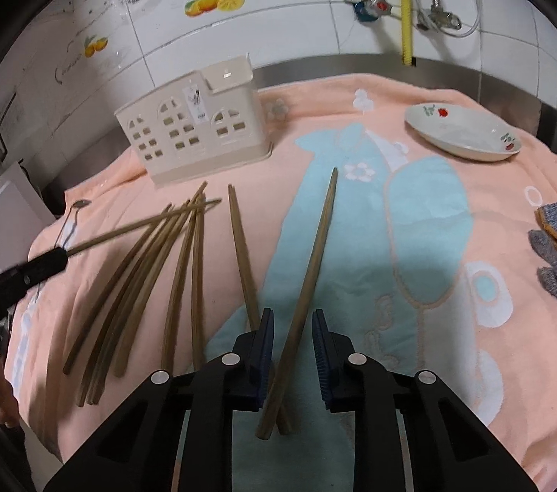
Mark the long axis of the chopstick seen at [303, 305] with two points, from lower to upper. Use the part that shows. [262, 439] and [338, 168]
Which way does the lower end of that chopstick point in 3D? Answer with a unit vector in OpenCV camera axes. x=-0.30, y=0.75, z=-0.59
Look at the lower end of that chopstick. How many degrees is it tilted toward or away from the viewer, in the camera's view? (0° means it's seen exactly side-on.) Toward by 37°
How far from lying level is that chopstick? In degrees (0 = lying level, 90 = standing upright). 1°
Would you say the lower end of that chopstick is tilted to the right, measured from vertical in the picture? Nope
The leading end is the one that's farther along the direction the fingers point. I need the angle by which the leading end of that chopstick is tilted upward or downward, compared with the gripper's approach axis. Up by 39°
